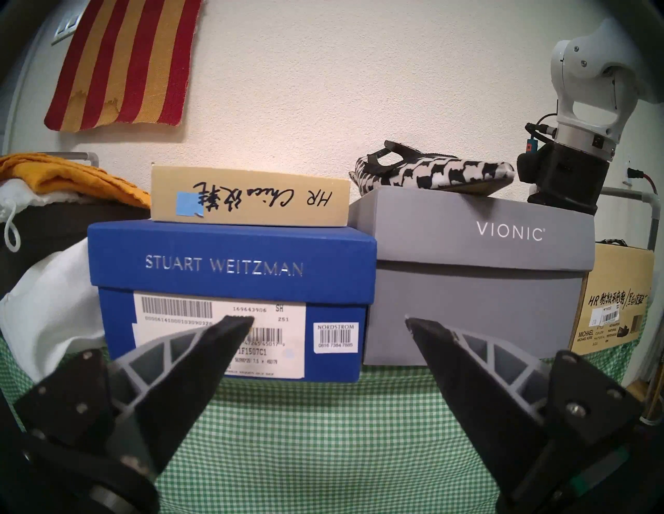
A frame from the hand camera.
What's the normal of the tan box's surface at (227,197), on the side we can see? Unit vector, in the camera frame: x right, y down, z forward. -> (0.38, 0.22, -0.90)
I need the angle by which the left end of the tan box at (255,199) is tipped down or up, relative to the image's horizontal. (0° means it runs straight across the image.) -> 4 degrees up
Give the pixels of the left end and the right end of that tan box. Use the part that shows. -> (150,193) and (348,207)
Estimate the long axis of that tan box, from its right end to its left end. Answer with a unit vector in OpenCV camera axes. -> (-0.93, -0.01, -0.38)
